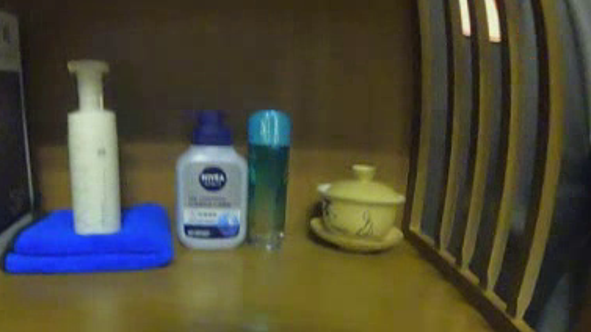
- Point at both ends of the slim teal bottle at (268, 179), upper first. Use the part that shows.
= (269, 110) and (265, 247)
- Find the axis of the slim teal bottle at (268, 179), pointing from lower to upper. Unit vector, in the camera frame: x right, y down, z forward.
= (0.06, -0.98, -0.18)
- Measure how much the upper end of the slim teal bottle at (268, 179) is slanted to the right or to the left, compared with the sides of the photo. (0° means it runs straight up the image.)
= 2 degrees to the right
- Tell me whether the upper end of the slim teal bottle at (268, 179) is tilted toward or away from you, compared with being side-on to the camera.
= toward me
